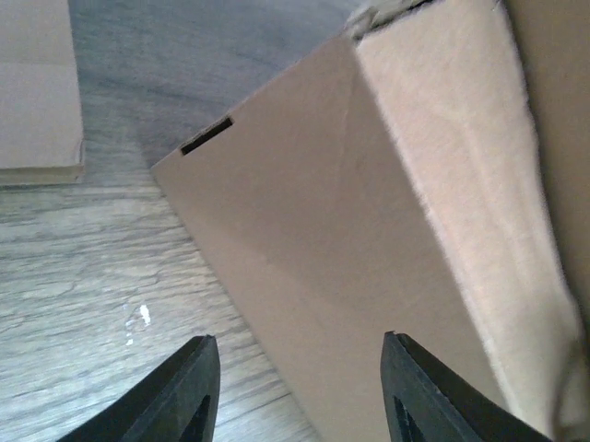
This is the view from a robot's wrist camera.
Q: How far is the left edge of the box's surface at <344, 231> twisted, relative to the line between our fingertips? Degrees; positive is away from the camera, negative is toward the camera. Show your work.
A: Normal (right, down, forward): x=-0.68, y=0.52, z=-0.51
Line between the fingertips: x=1.00, y=-0.01, z=-0.02
Result: 43
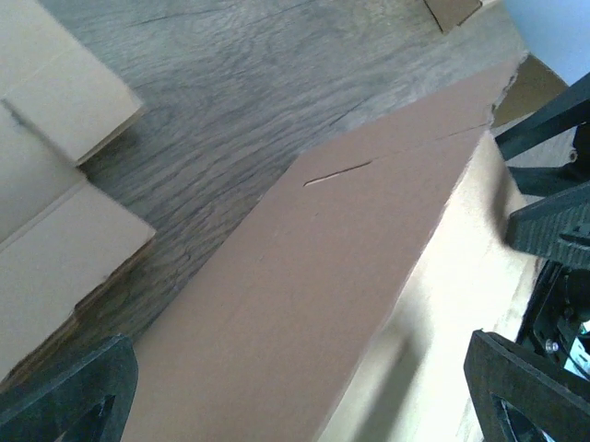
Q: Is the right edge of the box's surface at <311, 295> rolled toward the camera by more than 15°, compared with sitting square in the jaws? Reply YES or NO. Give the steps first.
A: Normal (right, down, forward): x=-0.64, y=-0.70, z=-0.33
Line between the fingertips: x=1.00, y=-0.01, z=-0.02
Result: YES
